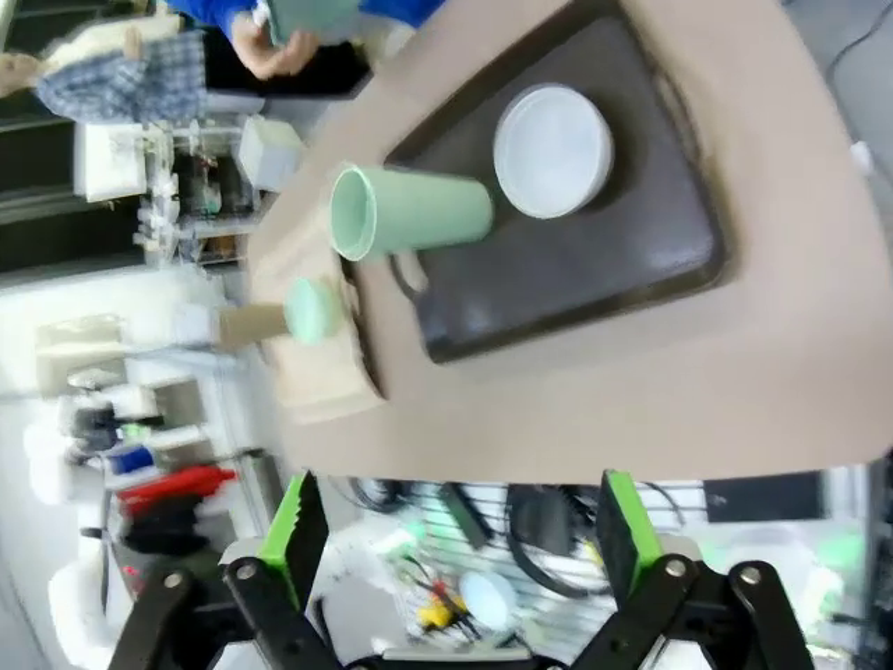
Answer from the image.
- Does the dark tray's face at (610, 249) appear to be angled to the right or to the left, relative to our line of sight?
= to the left
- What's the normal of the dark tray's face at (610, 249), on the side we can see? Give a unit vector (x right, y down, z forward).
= x=-0.76, y=0.16, z=-0.64
